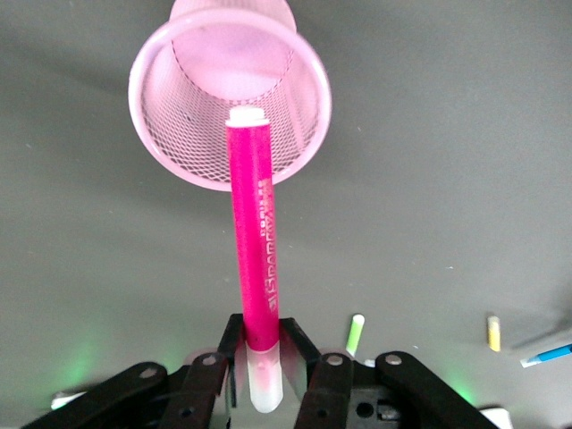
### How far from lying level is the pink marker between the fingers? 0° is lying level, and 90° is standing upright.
20°.

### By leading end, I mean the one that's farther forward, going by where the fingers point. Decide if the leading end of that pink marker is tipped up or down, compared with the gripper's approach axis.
Down.

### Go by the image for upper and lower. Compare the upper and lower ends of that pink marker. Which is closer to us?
The upper end.

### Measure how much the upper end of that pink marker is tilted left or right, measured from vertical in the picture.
Left by 4°.

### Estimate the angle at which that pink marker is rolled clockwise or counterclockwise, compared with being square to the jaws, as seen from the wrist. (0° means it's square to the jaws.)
0°.

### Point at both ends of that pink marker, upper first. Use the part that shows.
(246, 105) and (269, 412)

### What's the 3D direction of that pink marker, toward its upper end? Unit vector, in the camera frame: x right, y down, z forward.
(-0.03, -0.91, -0.42)

